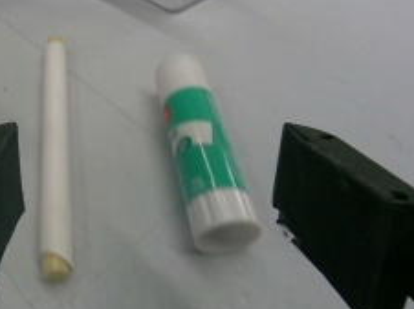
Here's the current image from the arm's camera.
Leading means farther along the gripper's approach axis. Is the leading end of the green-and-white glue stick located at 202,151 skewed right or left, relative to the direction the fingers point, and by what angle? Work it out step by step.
Ends: upper 175,56; lower 229,251
Axis, lower to upper (right, down, forward): (-0.21, -0.78, 0.59)
Fingers: (-0.22, -0.36, 0.91)
Result: Left by 4 degrees.
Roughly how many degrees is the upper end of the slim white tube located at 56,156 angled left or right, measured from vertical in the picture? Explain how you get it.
Ends: upper 55,37; lower 57,280
Result: 0 degrees.
